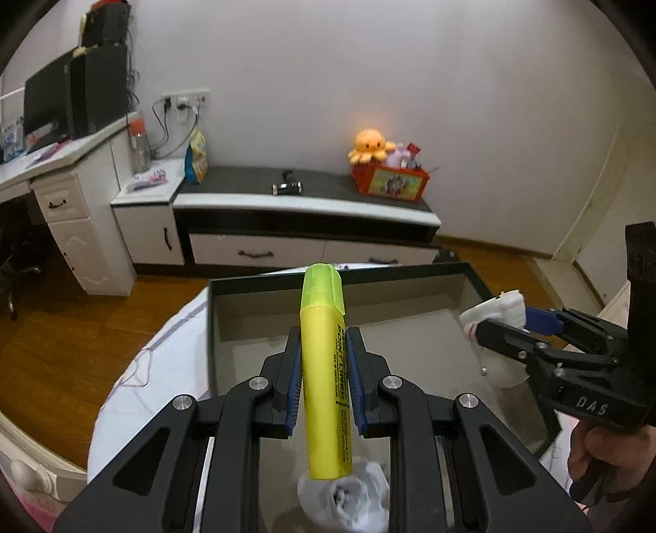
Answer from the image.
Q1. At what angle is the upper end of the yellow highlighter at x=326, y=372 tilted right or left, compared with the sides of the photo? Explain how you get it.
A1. Ends: upper x=321, y=263; lower x=331, y=480
Result: Left by 3 degrees

